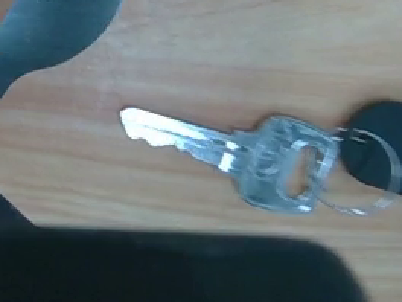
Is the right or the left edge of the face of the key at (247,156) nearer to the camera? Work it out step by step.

Normal (right, down, forward): x=0.25, y=0.27, z=-0.93
Result: The left edge

